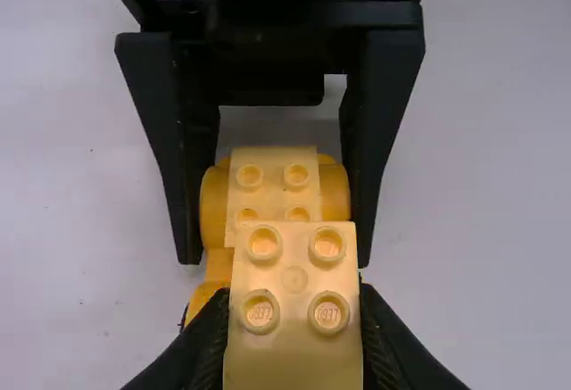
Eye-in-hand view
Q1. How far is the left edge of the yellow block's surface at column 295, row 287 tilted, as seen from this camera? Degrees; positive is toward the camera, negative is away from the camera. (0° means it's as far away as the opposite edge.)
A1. -1

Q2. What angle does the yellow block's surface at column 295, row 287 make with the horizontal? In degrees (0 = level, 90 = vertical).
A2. 3°

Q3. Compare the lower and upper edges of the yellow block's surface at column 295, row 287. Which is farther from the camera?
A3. upper

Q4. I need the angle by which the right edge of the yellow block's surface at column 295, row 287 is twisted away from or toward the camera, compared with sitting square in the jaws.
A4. toward by 1°

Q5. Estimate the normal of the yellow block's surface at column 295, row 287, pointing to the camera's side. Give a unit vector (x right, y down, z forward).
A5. x=-0.04, y=-0.42, z=-0.91

